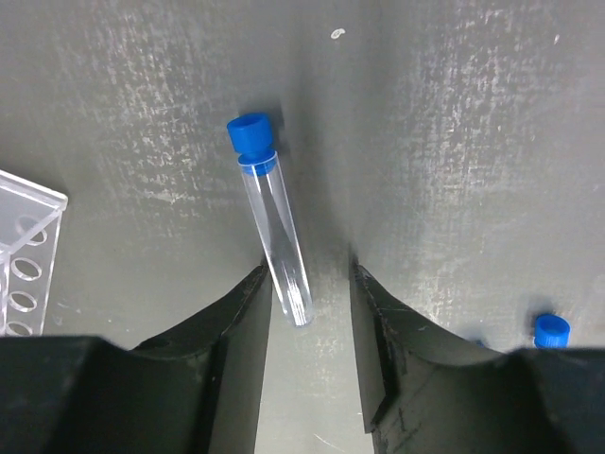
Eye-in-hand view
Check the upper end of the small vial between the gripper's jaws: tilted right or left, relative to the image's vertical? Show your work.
Ends: upper (247, 114); lower (302, 326)
Result: Left

